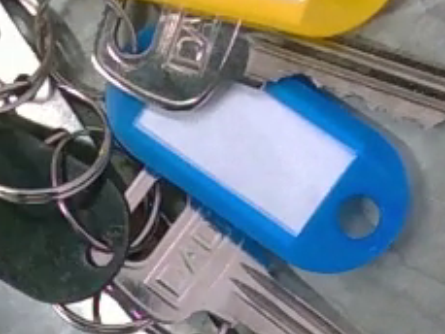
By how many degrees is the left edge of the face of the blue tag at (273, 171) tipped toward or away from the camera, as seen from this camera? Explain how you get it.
Normal (right, down, forward): [-0.18, 0.03, -0.98]
Result: away by 7°
